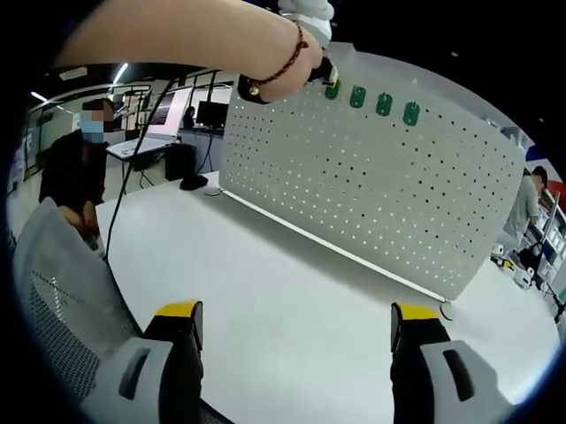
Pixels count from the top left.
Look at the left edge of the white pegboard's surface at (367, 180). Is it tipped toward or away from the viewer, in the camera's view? away
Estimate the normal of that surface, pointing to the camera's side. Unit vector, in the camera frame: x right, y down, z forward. [-0.56, 0.28, -0.78]
